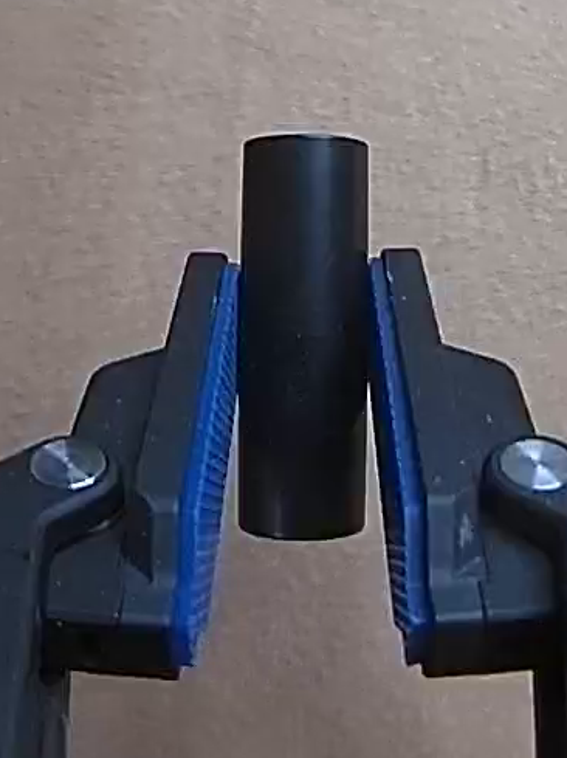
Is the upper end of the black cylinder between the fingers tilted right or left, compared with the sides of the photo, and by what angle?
Left by 2 degrees.

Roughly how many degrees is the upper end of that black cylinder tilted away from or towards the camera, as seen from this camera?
Towards by 5 degrees.

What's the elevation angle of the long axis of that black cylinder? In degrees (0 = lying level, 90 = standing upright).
11 degrees.

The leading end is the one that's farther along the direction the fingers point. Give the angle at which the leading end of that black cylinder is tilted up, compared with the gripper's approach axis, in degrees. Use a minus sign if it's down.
62

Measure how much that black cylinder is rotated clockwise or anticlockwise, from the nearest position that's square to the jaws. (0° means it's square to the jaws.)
Anticlockwise by 2 degrees.

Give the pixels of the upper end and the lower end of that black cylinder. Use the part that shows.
(297, 135) and (308, 540)

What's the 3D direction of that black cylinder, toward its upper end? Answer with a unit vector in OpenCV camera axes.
x=-0.03, y=-0.99, z=-0.13

